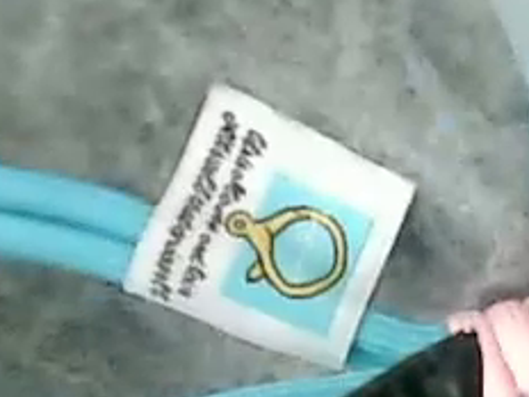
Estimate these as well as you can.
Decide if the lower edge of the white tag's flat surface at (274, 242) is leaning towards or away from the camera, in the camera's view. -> away
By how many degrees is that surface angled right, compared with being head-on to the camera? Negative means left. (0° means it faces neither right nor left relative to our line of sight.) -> -8
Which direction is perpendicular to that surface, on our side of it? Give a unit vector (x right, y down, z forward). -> x=-0.15, y=0.22, z=-0.96
